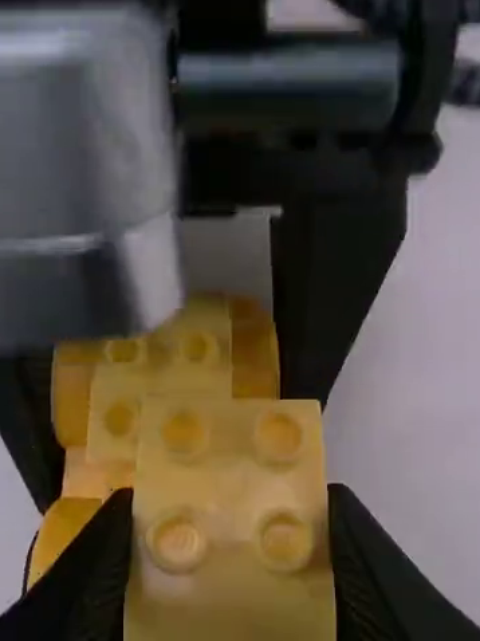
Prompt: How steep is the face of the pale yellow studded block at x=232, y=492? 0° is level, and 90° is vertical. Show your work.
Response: Normal (right, down, forward): [0.00, -0.53, -0.85]
Up: [0.04, -0.40, -0.92]
Result: 9 degrees

